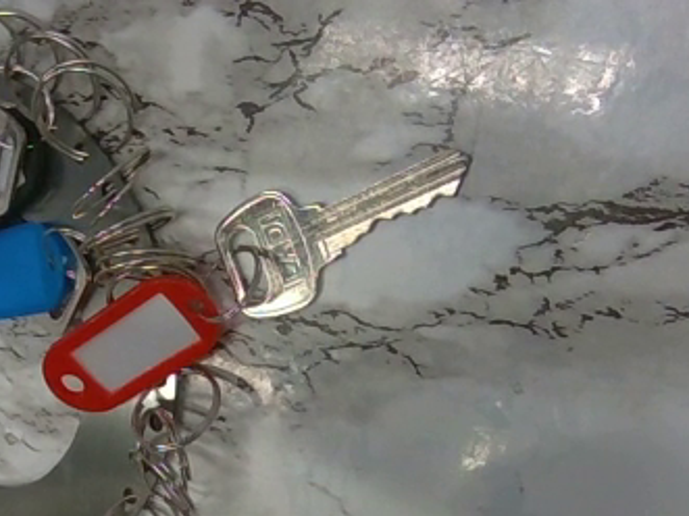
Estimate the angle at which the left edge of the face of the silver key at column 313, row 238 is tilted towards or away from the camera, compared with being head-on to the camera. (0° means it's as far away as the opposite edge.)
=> Away by 24 deg.
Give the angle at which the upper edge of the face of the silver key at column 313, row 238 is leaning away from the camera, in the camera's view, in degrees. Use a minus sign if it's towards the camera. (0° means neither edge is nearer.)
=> -3
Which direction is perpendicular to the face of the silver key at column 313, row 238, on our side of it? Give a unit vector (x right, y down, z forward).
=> [-0.38, 0.07, -0.92]
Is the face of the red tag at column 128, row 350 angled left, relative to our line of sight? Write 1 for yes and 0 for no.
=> 1
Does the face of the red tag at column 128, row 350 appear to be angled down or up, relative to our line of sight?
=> Down.
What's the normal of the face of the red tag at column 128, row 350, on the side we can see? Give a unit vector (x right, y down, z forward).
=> [-0.08, 0.42, -0.90]
